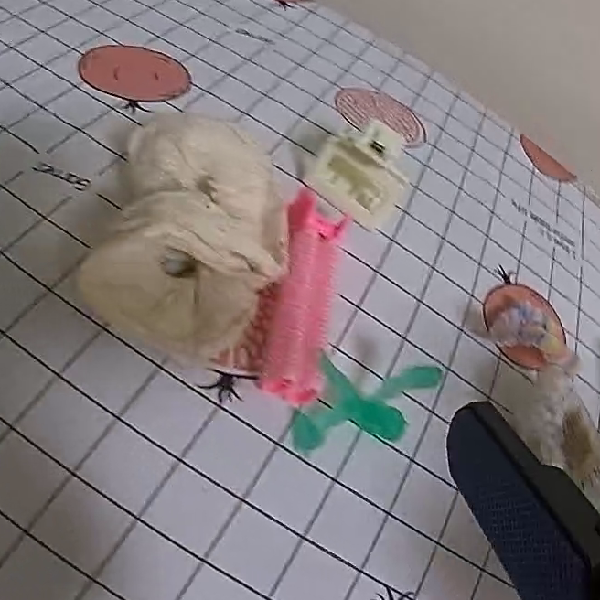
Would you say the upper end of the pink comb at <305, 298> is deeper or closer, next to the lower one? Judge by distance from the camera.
deeper
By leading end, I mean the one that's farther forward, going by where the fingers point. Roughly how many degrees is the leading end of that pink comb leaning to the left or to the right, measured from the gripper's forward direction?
17 deg right
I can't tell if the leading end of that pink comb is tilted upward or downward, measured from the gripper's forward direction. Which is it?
up
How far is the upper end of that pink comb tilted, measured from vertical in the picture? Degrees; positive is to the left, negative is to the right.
-10
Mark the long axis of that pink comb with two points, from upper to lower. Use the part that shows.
<322, 191> and <285, 404>
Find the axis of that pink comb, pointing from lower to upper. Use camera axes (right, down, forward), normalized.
(0.14, -0.79, 0.60)
